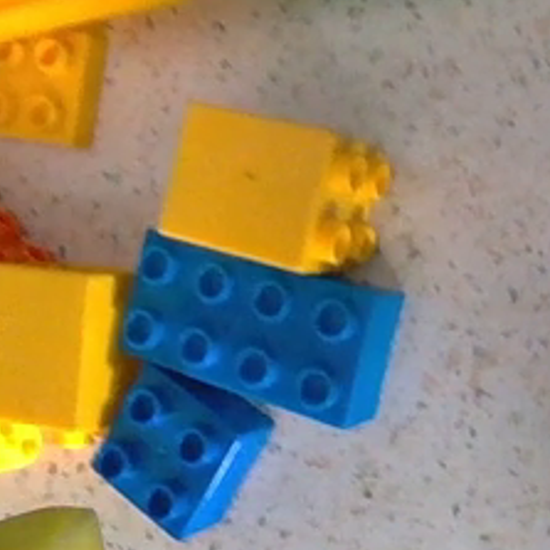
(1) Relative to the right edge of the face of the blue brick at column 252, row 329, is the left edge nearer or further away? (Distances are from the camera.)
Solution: Further away.
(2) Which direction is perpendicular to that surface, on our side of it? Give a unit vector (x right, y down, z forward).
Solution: [-0.44, 0.03, -0.90]
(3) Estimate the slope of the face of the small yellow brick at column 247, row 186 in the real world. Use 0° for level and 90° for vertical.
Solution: 1 degree.
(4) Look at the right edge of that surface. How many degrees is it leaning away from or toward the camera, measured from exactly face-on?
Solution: 27 degrees toward.
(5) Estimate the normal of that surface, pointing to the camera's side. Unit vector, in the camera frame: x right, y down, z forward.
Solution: [-0.43, 0.00, -0.90]
